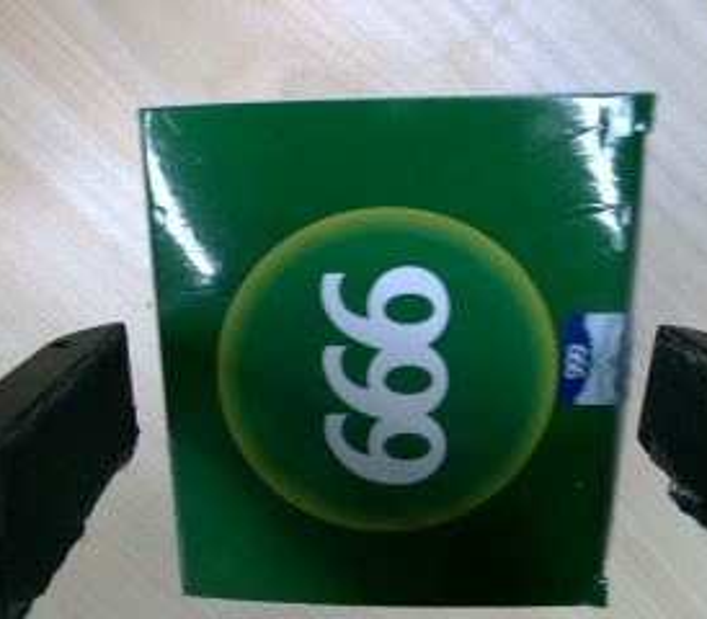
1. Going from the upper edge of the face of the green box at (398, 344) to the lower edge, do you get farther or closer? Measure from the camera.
Farther
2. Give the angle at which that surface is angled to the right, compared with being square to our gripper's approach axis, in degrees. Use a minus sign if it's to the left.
-3
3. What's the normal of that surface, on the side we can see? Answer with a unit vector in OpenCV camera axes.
[-0.02, 0.22, -0.98]
